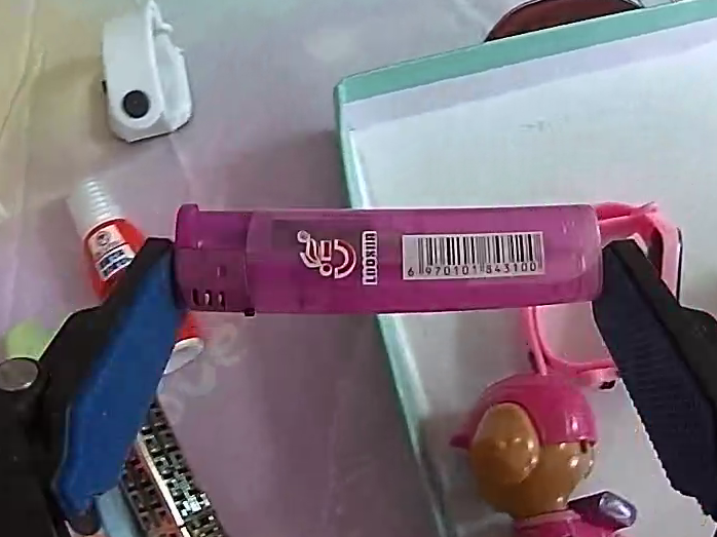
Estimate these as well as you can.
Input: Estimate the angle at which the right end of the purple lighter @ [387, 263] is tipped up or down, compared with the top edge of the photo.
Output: 1° up.
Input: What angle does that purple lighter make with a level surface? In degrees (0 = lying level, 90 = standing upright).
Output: 1°.
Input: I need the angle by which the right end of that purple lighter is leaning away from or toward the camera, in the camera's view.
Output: 3° away.
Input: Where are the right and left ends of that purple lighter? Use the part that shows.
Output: [601, 251] and [174, 261]
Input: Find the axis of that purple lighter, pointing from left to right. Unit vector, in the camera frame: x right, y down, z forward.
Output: [1.00, -0.02, 0.00]
